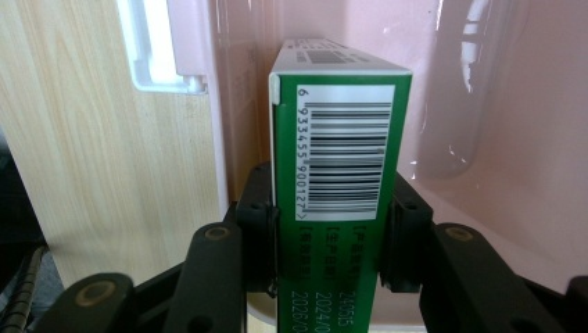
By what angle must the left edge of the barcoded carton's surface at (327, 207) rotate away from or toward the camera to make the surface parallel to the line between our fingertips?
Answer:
Turn it away from the camera by 2 degrees
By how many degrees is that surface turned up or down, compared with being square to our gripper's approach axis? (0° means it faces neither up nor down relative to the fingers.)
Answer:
Down by 4 degrees
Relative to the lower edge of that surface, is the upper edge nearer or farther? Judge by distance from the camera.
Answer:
Nearer
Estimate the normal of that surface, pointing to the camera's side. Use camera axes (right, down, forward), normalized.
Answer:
[0.04, 0.37, -0.93]
